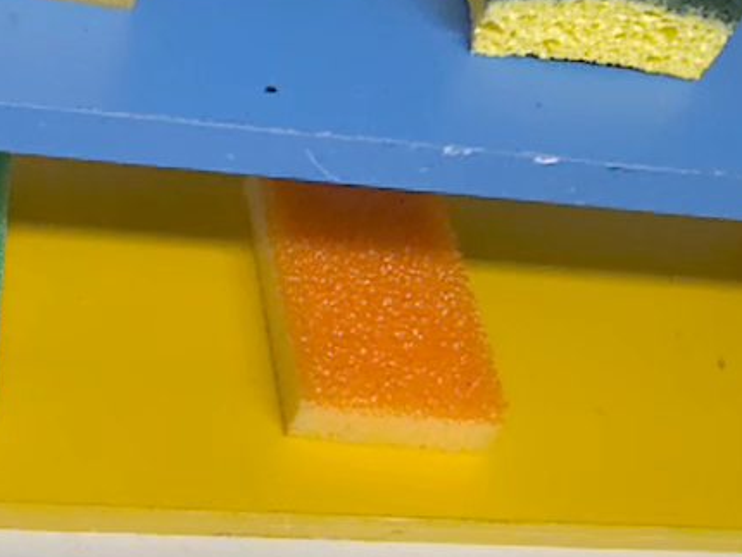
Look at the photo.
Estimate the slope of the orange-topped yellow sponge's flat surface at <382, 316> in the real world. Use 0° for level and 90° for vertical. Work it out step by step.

Normal (right, down, forward): x=0.34, y=-0.68, z=-0.65
Up: x=0.33, y=-0.70, z=-0.63
Result: 2°

